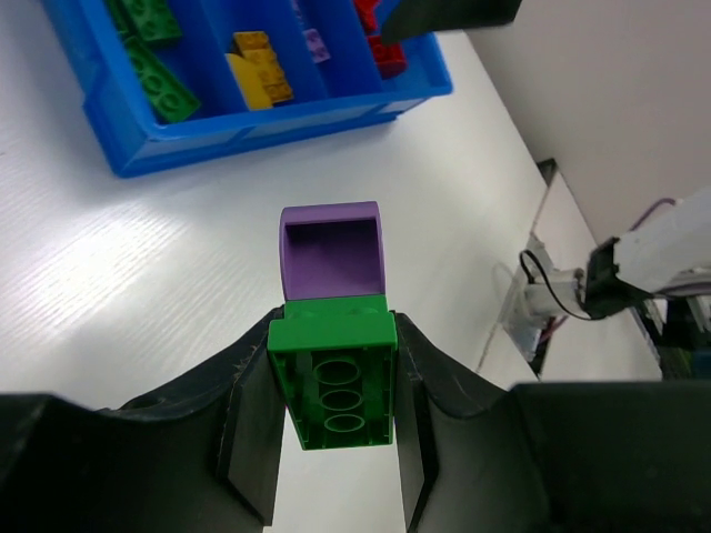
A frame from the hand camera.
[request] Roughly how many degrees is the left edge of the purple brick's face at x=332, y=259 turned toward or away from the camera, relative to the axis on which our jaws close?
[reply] 1° toward the camera
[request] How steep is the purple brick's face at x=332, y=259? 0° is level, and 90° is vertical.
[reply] 41°
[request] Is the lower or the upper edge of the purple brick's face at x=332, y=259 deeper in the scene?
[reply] The upper edge
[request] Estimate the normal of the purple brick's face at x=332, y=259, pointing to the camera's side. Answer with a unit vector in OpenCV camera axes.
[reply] [0.01, -0.39, -0.92]
